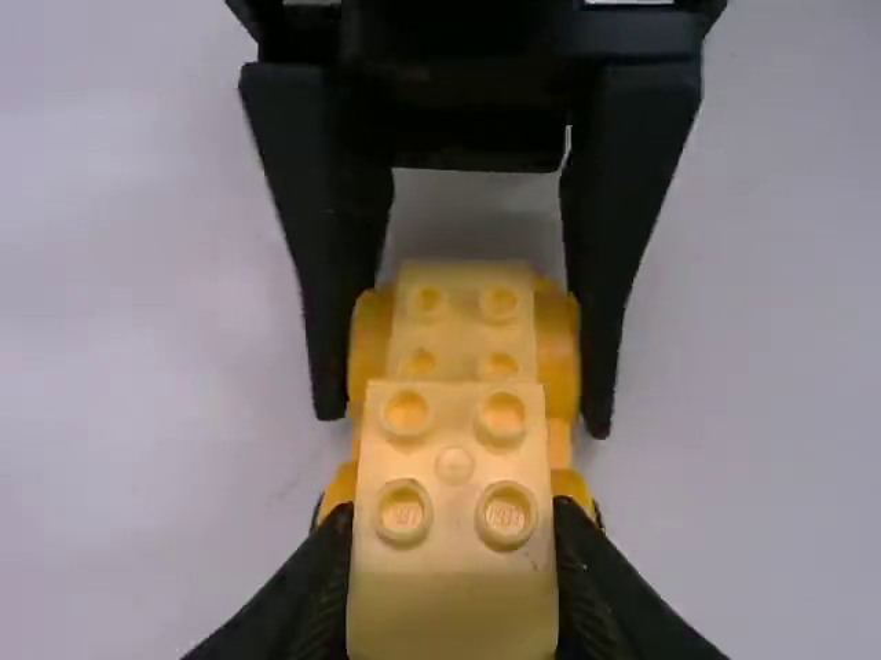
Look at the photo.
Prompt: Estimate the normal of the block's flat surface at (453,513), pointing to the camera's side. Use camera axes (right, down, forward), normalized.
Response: x=-0.04, y=-0.49, z=-0.87

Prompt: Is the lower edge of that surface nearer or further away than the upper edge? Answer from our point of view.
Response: Nearer.

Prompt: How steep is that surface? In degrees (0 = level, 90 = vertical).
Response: 1°.

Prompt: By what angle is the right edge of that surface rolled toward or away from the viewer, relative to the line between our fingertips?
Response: 1° toward.

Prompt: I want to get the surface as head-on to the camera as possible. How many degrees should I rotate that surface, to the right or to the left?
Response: Turn it 1° right.

